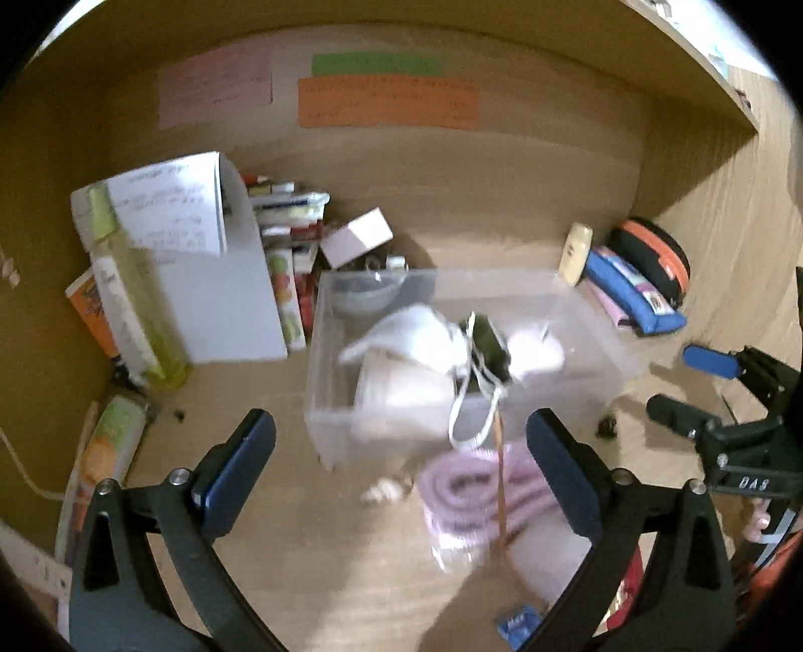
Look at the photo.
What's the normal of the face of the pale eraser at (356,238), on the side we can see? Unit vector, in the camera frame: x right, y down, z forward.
[0.12, 0.40, -0.91]
